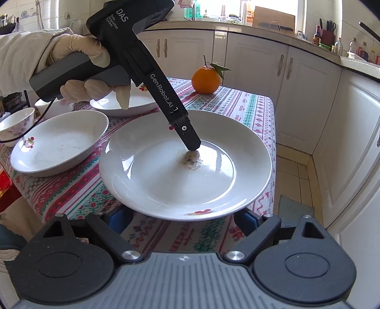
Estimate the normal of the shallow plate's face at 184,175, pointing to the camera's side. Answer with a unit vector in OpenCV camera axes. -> (0.03, -0.70, -0.71)
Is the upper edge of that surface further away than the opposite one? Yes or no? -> Yes
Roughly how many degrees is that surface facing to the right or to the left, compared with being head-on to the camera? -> 0 deg
